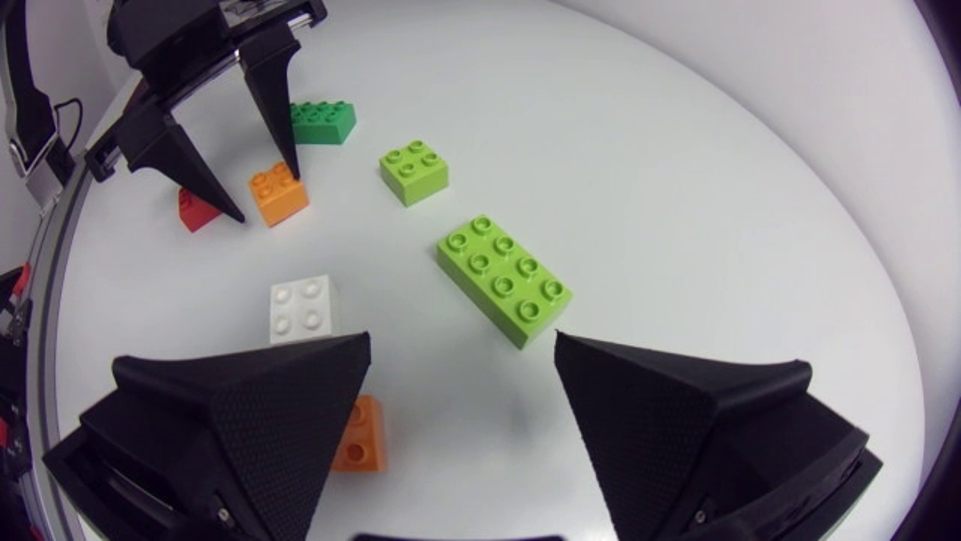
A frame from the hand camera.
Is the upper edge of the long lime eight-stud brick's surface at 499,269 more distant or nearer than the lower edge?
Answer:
More distant.
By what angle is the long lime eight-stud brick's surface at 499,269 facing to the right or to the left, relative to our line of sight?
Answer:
5° right.
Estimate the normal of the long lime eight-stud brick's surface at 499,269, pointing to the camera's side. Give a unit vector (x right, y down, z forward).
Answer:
(0.03, -0.51, -0.86)
